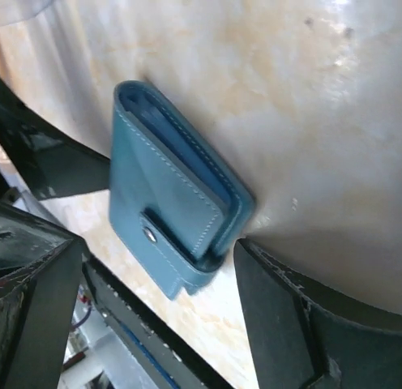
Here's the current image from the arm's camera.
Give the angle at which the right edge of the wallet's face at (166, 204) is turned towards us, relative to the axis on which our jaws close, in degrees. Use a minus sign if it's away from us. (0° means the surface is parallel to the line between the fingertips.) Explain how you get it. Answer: Normal (right, down, forward): [-0.70, 0.46, -0.55]
Line between the fingertips: [0.99, 0.01, 0.10]
Result: 49
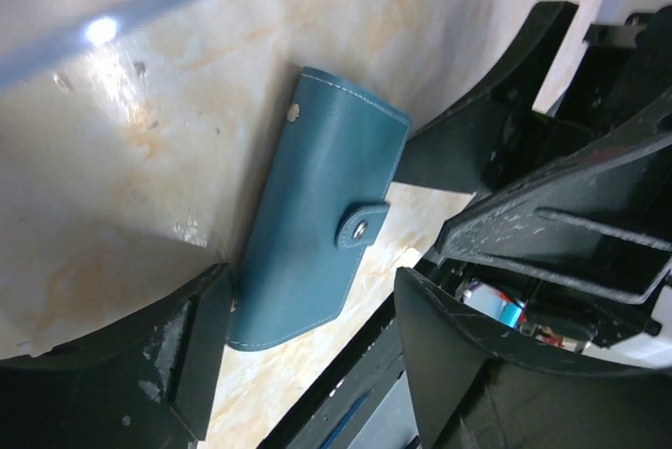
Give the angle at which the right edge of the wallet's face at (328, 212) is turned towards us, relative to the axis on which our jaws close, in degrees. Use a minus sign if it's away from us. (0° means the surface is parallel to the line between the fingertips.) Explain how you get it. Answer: Normal (right, down, forward): [0.77, 0.40, -0.50]
Line between the fingertips: [1.00, 0.00, 0.06]
Result: -47
